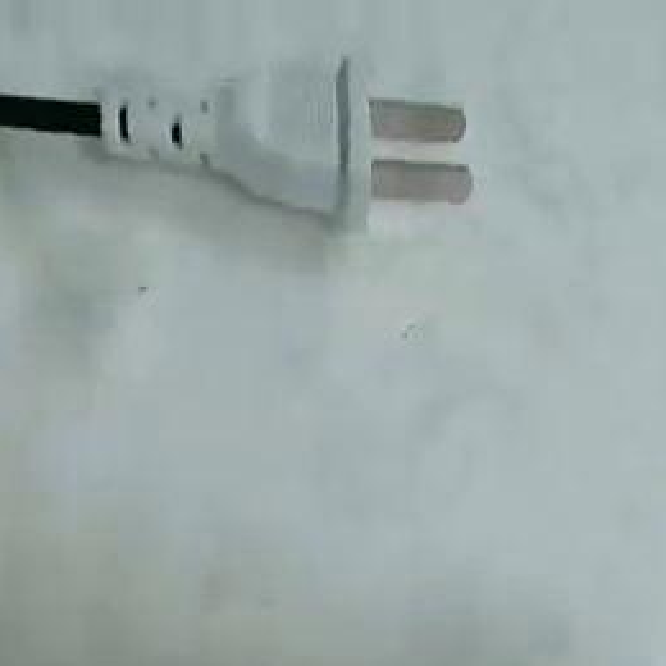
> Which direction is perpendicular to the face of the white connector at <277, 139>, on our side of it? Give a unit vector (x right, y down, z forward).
(0.08, -0.38, -0.92)
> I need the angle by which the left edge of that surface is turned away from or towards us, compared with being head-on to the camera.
3 degrees towards
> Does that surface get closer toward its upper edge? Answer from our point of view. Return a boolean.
False
